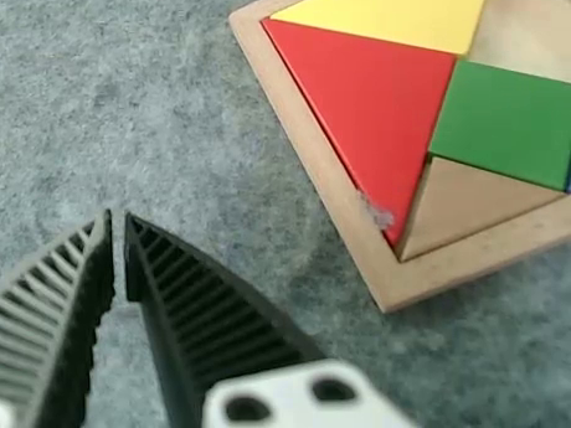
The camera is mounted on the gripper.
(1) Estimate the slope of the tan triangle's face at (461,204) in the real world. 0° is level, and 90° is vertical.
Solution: 2 deg
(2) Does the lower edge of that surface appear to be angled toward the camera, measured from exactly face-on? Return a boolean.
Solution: True
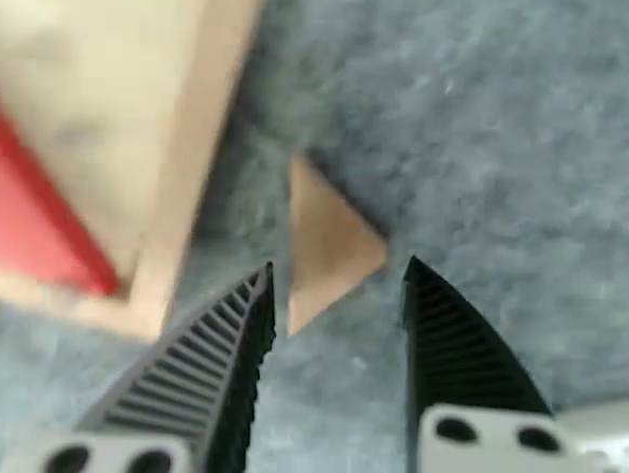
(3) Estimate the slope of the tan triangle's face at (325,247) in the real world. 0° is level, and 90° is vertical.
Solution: 1 deg
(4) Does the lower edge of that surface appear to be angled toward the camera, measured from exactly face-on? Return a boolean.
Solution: False
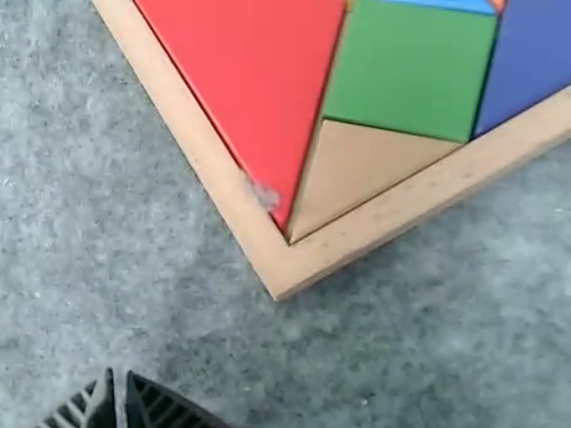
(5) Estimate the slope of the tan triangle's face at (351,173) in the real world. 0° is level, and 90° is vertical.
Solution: 1 deg
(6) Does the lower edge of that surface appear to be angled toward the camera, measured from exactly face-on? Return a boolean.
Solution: True
